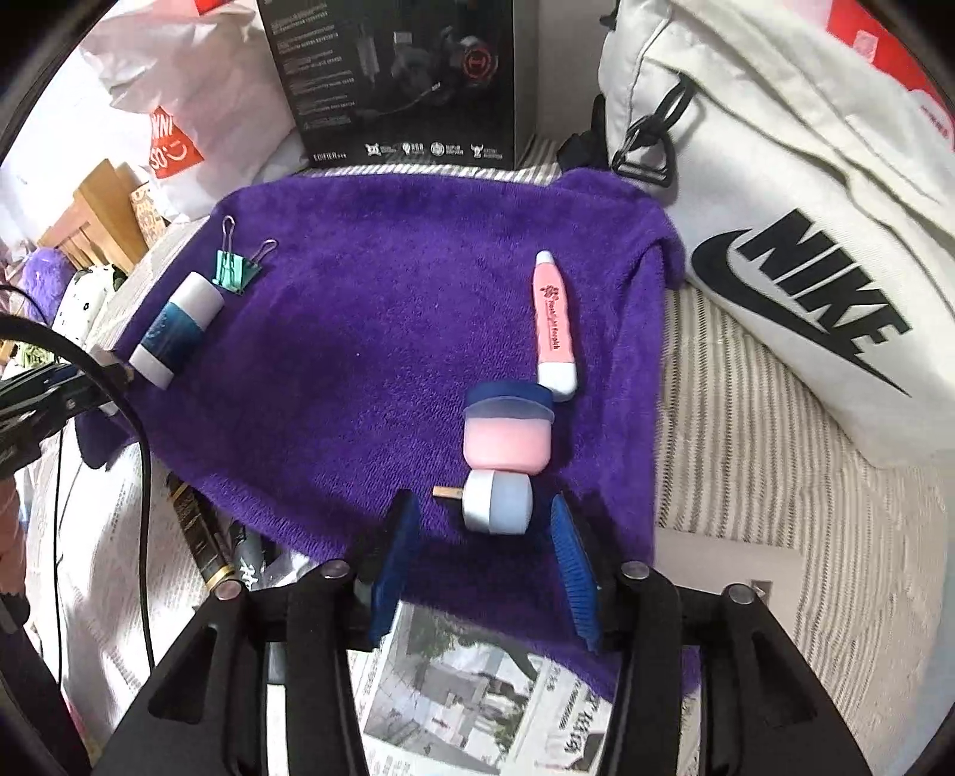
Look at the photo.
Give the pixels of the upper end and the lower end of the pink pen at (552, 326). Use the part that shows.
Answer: (545, 251) and (557, 401)
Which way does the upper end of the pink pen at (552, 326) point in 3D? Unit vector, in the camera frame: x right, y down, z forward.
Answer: (0.05, -0.88, 0.47)
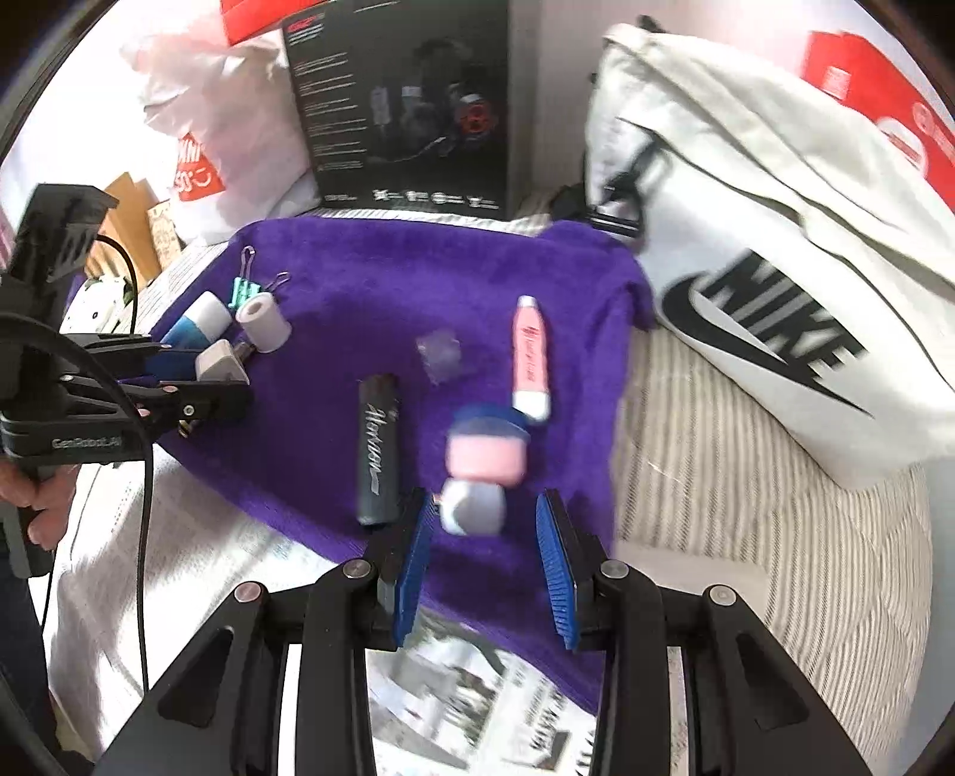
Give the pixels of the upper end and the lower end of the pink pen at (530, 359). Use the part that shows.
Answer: (527, 296) and (532, 423)
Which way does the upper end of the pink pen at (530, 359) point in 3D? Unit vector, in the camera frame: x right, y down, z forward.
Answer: (0.06, -0.81, 0.58)
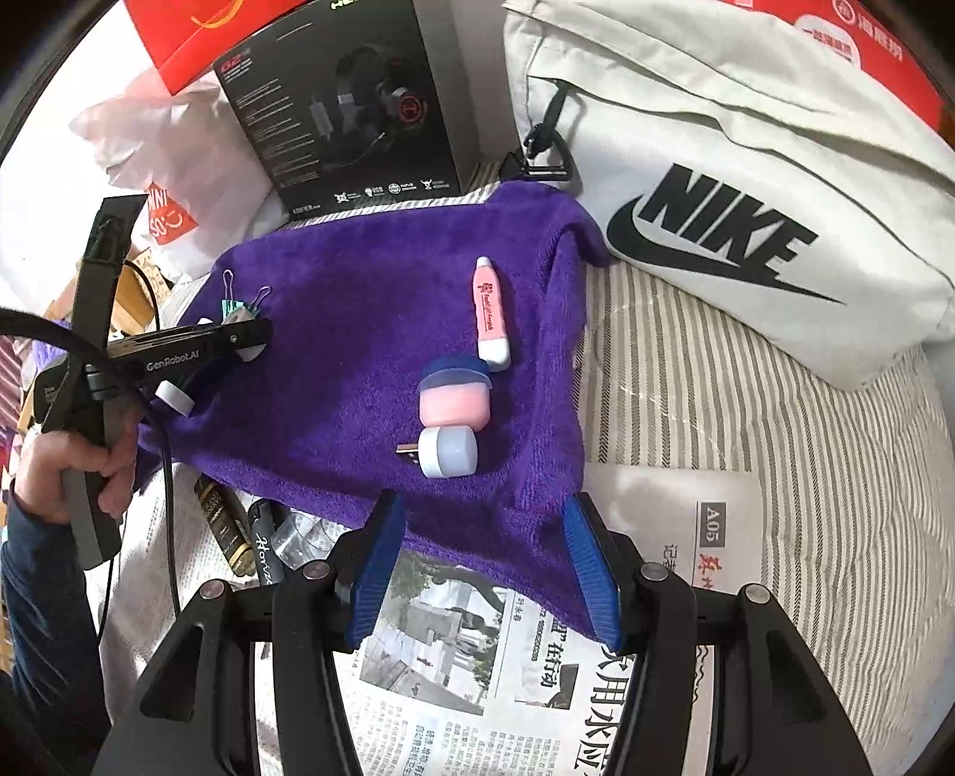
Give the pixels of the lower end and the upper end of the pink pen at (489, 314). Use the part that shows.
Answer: (496, 371) and (482, 256)
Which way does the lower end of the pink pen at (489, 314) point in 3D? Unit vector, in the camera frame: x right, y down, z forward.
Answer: (0.06, 0.84, -0.54)
